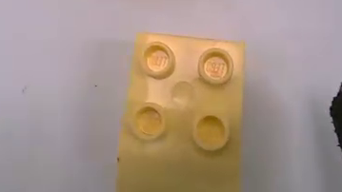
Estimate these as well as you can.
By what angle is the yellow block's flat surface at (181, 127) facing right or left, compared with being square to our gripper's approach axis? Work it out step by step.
Normal (right, down, forward): x=-0.08, y=0.03, z=-1.00
Fingers: x=-0.03, y=-0.71, z=0.70
Result: left by 9 degrees
